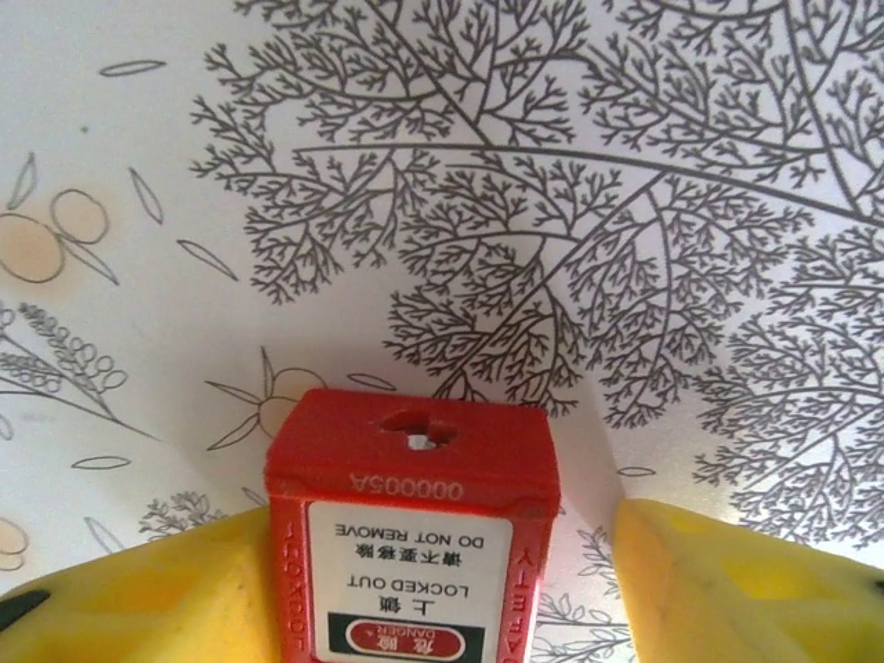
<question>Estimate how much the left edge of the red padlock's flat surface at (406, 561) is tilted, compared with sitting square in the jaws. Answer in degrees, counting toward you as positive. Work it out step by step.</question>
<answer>Normal (right, down, forward): x=-0.06, y=0.36, z=-0.93
Line between the fingertips: x=1.00, y=-0.02, z=-0.02
Result: -3</answer>
